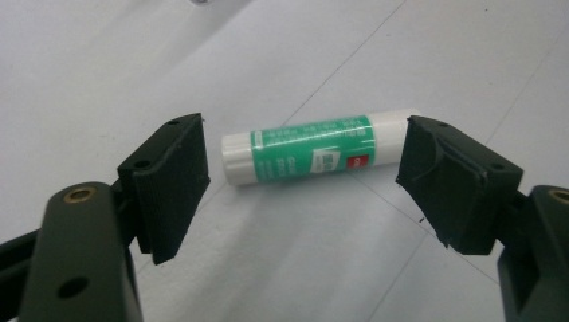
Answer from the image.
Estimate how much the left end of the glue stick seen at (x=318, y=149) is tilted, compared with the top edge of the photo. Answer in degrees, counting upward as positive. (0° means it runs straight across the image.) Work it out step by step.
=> Ends: left (x=223, y=164); right (x=422, y=132)
Result: -9
